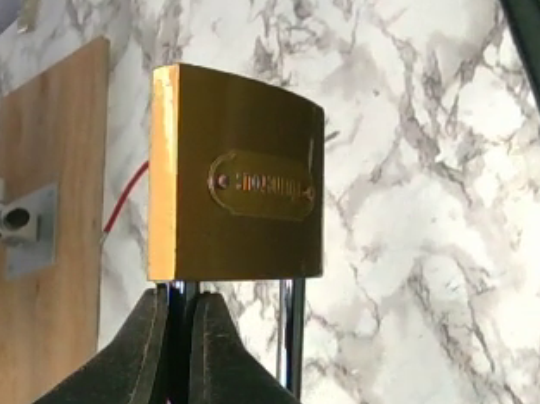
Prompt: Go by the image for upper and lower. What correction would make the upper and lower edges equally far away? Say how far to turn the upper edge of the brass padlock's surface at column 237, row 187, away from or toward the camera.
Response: Turn it 2° toward the camera.

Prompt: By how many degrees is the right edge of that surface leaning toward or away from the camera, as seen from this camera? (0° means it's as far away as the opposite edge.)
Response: 44° away from the camera.

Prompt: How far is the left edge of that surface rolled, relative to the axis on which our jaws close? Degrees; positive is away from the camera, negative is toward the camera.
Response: -42

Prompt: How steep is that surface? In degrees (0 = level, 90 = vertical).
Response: 85°.

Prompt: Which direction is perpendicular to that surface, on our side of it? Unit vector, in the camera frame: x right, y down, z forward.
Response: x=0.73, y=-0.01, z=-0.68

